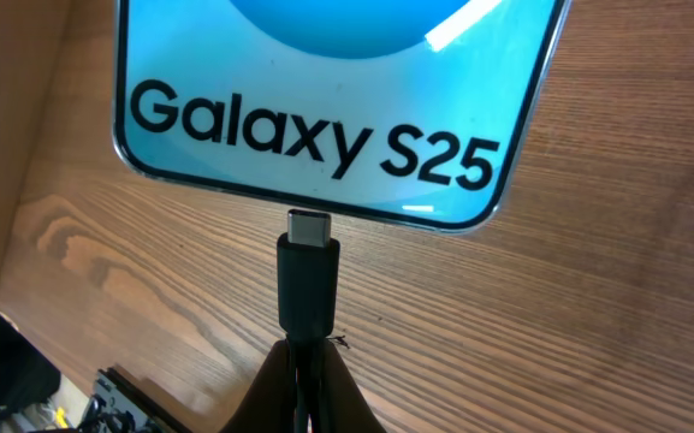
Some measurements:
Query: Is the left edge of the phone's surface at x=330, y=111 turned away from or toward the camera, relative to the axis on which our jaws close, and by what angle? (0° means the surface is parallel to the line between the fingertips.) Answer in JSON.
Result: {"direction": "away", "degrees": 5}
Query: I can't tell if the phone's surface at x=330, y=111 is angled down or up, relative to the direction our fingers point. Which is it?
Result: Up.
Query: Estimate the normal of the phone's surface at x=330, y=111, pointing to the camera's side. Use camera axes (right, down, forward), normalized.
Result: x=0.02, y=0.20, z=-0.98
